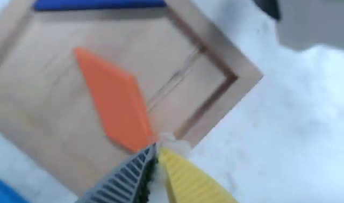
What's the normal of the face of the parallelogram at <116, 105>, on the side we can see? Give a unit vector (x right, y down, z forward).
x=-0.38, y=0.25, z=-0.89

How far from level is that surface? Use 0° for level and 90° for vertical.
24°

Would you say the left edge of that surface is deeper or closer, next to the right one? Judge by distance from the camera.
Deeper

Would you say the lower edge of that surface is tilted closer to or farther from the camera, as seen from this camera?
Farther

